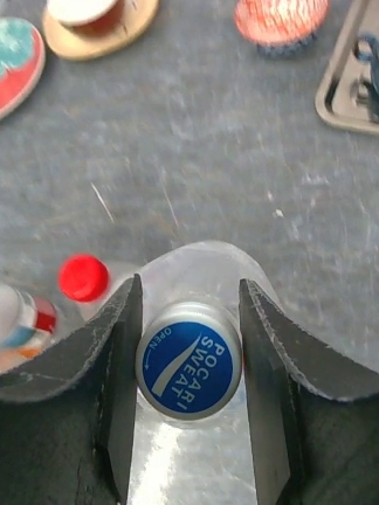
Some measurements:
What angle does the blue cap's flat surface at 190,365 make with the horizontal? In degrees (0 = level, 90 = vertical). 23 deg
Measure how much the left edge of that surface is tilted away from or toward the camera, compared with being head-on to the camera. away from the camera by 2 deg
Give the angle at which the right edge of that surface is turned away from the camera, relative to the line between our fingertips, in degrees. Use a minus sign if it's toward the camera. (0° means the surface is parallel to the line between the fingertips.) -1
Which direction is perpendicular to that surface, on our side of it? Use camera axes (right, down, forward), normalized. x=-0.04, y=-0.03, z=-1.00
